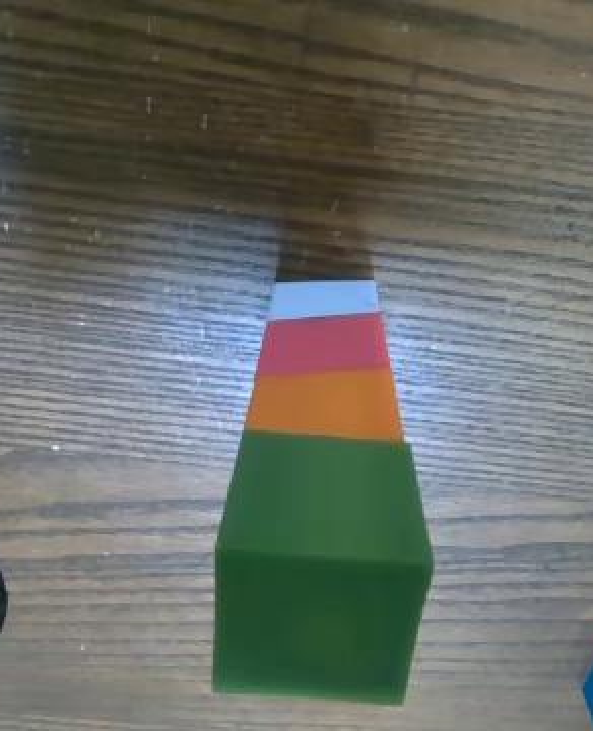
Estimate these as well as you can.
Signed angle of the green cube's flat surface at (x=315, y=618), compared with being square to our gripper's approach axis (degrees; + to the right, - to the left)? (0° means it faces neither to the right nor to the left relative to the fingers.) 0
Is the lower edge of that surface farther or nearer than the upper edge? farther
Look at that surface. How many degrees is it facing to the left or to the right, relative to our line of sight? 2° to the left
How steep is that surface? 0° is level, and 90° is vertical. 6°
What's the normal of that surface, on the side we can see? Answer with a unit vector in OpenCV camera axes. [-0.06, 0.34, -0.94]
